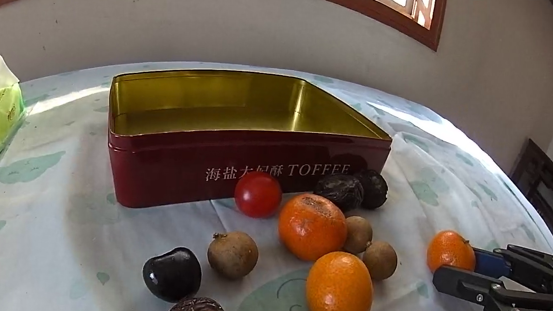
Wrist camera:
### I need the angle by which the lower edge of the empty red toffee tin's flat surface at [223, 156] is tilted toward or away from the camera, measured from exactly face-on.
Away by 29 degrees.

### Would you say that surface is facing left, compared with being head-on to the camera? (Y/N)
N

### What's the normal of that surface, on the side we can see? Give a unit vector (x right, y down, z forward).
(0.43, 0.46, -0.77)

